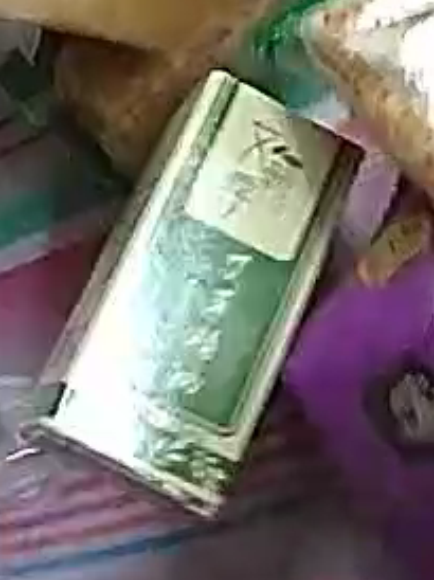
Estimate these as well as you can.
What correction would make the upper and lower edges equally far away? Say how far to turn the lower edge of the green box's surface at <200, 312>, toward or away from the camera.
Turn it 4° away from the camera.
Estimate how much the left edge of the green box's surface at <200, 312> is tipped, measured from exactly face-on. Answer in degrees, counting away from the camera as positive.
-8
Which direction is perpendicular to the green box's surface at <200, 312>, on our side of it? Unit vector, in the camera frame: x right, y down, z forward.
[0.15, -0.08, -0.99]
